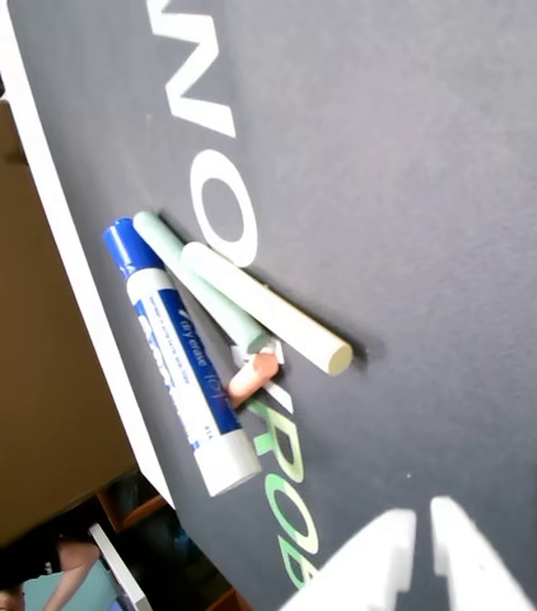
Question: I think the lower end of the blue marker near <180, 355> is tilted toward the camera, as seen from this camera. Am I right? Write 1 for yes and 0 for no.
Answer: 1

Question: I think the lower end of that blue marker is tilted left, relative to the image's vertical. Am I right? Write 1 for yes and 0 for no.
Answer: 0

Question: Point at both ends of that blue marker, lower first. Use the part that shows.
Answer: <238, 484> and <120, 219>

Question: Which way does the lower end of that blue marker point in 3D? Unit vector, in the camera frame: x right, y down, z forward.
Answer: [0.41, 0.83, -0.39]

